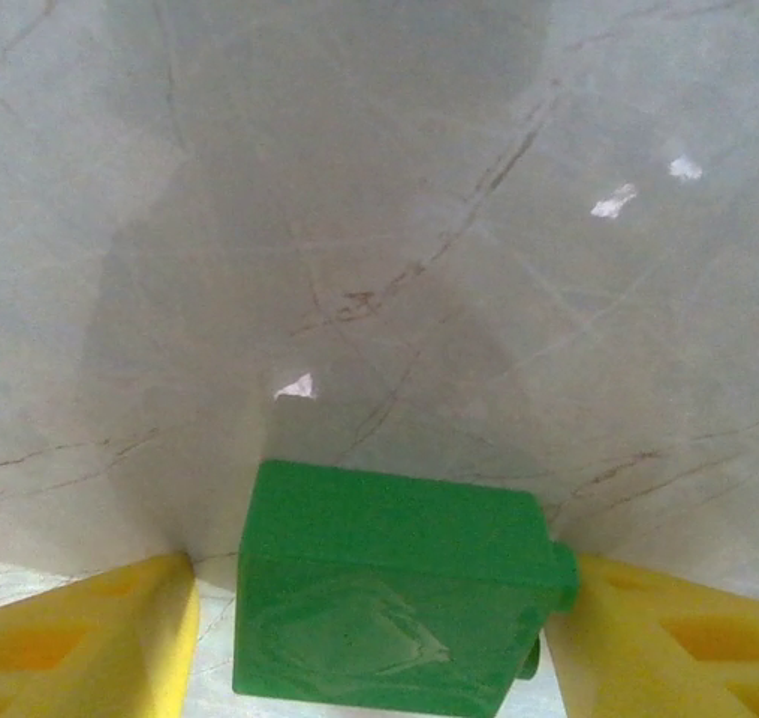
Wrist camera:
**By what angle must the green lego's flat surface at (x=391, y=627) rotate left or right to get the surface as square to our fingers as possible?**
Turn it right by 2 deg.

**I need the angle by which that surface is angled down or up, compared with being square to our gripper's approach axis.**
Down by 6 deg.

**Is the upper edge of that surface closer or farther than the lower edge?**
Closer.

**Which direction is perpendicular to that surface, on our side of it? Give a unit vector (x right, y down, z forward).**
x=-0.01, y=0.54, z=-0.84

